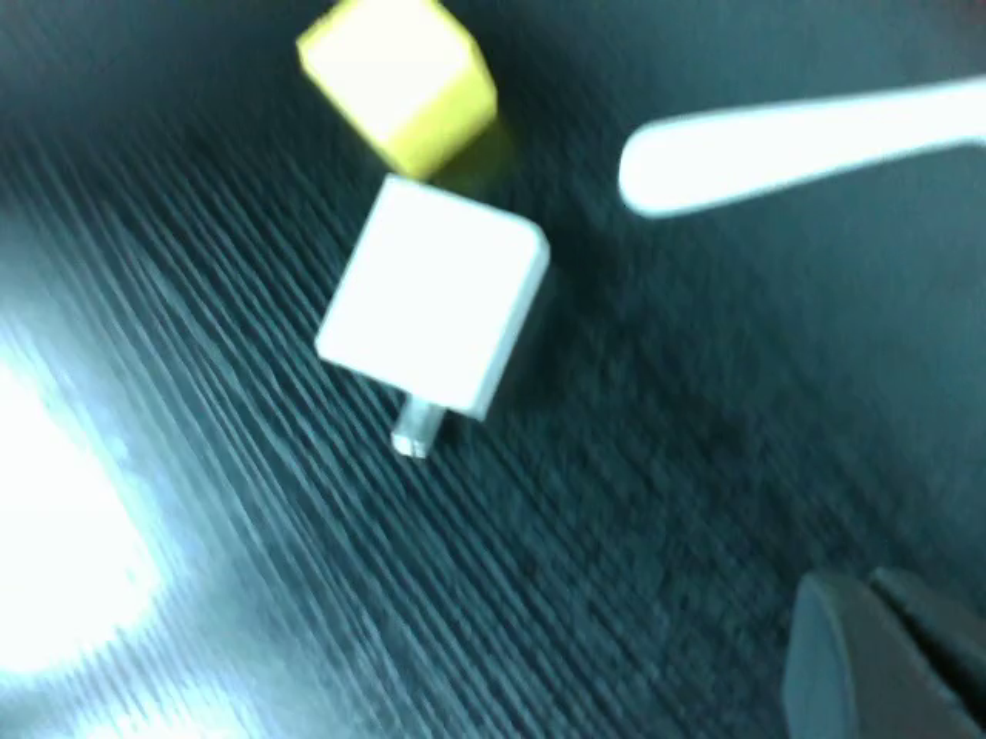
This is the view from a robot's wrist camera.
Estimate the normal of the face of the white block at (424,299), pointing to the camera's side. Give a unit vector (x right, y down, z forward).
x=-0.13, y=-0.22, z=-0.97
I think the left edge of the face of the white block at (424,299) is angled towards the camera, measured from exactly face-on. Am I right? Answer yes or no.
no
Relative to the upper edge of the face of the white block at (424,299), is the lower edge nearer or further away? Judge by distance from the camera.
nearer
